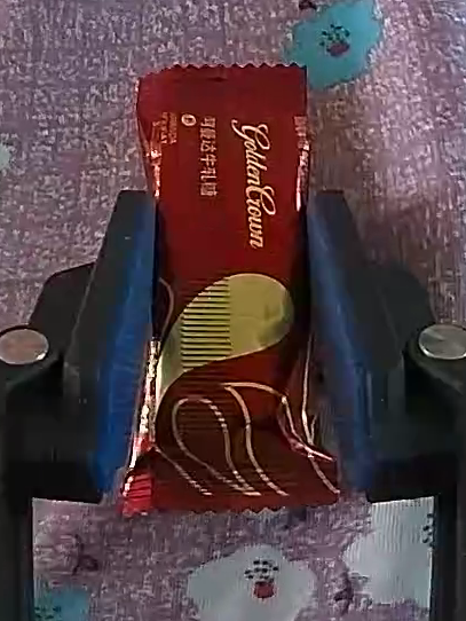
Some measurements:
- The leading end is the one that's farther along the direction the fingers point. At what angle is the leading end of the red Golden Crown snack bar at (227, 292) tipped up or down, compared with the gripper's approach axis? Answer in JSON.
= {"direction": "up", "degrees": 43}
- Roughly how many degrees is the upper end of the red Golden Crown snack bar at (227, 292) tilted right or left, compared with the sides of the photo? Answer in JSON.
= {"direction": "left", "degrees": 1}
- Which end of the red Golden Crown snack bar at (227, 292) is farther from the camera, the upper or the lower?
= upper
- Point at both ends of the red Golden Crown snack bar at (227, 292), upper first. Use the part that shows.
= (225, 64) and (230, 517)
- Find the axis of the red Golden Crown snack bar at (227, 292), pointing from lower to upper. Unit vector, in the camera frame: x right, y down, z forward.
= (-0.01, -0.99, 0.16)
